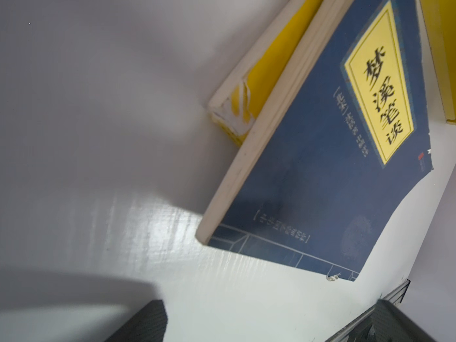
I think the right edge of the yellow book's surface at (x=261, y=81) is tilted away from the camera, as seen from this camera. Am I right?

Yep.

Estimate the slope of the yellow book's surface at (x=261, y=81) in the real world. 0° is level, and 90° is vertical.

1°.

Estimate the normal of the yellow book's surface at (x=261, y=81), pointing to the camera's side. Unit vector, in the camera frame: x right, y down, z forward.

x=0.50, y=0.30, z=-0.81

